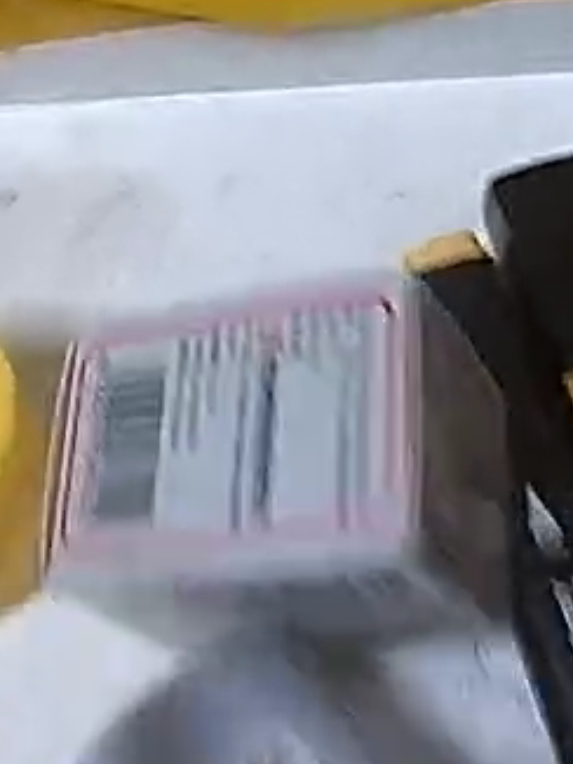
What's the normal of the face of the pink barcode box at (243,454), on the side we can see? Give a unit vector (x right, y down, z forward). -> x=-0.39, y=-0.36, z=-0.84
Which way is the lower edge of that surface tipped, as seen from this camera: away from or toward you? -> Toward me.
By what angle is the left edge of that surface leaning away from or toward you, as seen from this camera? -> 26° away from me.
